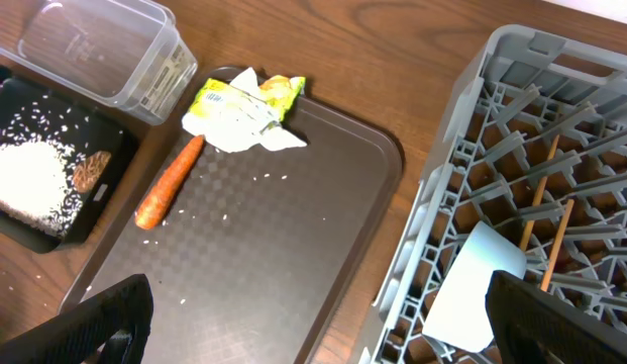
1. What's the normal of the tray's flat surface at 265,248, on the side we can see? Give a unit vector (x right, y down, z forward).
(-0.10, -0.20, -0.97)
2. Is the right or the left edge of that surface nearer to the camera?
The right edge
